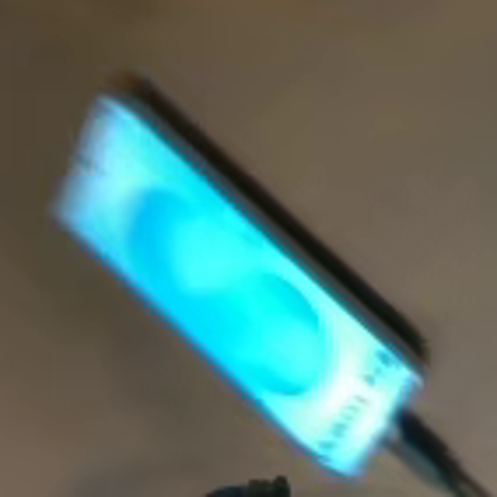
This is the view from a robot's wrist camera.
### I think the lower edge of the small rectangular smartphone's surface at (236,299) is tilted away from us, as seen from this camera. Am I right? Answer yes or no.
Yes

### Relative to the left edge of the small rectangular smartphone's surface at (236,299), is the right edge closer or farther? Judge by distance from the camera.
Closer

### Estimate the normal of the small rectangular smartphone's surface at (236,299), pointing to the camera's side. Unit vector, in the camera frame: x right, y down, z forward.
[-0.69, 0.38, -0.61]

